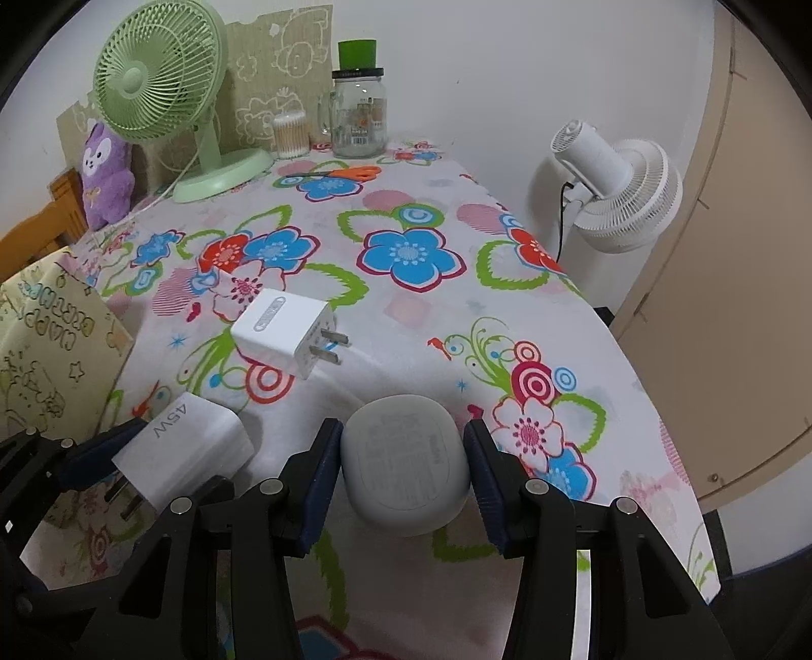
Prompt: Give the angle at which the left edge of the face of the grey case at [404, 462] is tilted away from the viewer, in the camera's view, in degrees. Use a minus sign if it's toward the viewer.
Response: 2

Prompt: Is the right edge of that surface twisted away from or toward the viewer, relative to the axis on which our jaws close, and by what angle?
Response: Toward the viewer by 3°

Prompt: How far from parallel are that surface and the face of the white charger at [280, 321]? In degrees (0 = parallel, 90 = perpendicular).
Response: 4°

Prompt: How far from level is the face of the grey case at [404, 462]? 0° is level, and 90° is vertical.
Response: 4°

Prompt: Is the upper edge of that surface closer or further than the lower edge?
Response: Further

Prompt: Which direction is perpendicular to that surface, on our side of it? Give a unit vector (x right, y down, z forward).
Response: (-0.04, -0.65, -0.76)

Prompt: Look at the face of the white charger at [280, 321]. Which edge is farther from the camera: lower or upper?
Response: The upper edge

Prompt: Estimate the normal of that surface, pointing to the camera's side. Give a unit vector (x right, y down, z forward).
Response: (0.03, -0.65, -0.76)

